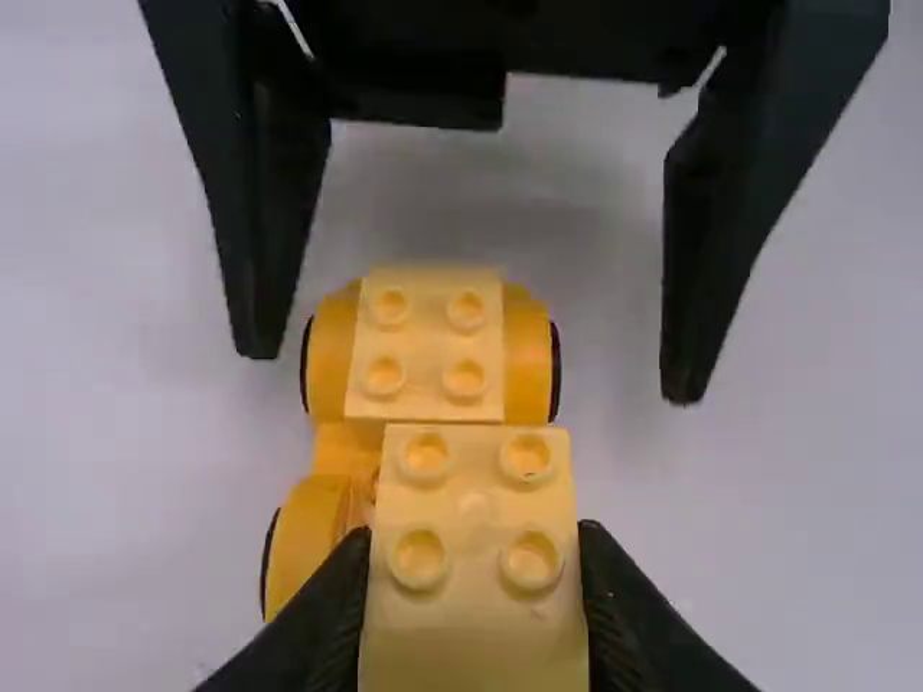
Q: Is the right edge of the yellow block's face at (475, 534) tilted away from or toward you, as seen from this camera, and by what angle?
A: 0 deg
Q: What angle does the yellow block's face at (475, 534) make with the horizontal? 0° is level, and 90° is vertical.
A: 11 deg
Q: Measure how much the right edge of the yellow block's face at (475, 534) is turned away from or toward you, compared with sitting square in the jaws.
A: 0 deg
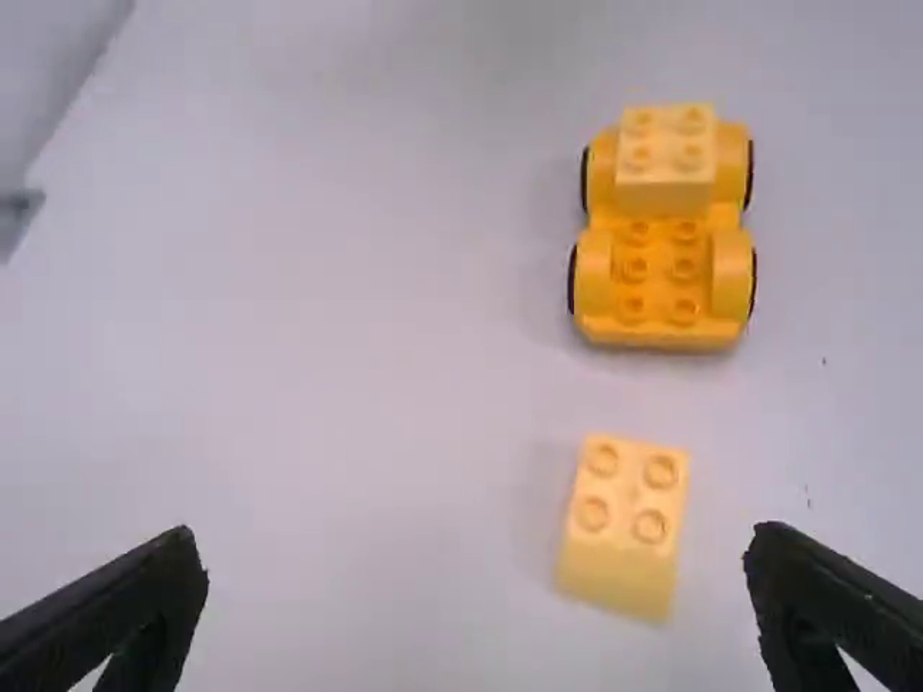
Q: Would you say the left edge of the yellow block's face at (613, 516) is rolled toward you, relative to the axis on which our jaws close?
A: no
